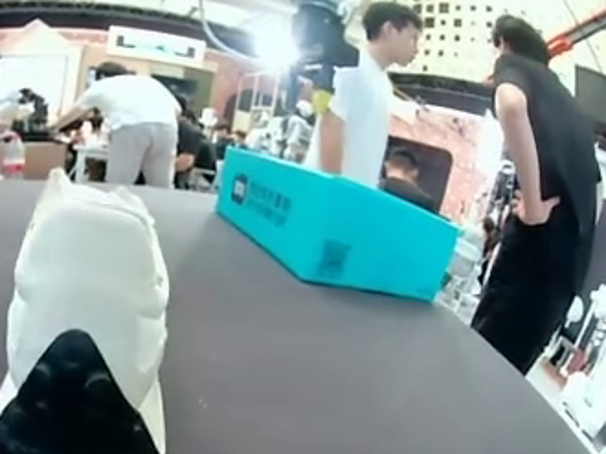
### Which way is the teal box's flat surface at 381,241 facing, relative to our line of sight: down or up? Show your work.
Normal (right, down, forward): x=0.50, y=0.30, z=-0.81
Result: Down

